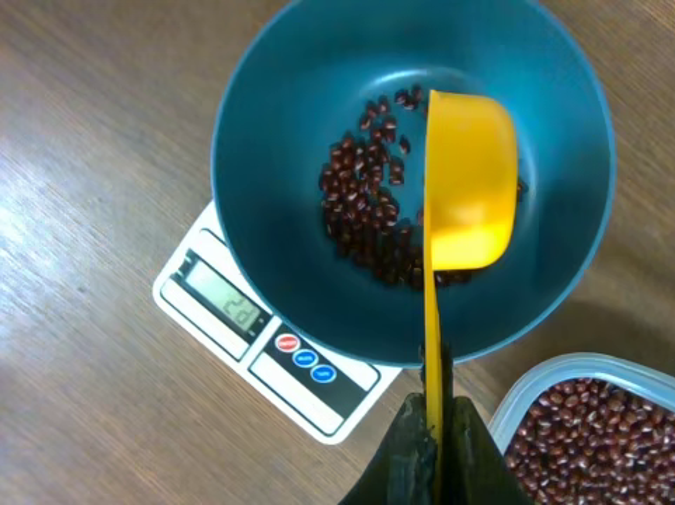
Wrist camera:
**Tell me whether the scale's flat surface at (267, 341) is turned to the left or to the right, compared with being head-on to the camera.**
left

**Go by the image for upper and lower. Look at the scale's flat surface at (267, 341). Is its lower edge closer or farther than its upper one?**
farther

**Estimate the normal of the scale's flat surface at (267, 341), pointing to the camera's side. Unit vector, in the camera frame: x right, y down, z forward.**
[-0.35, 0.09, -0.93]

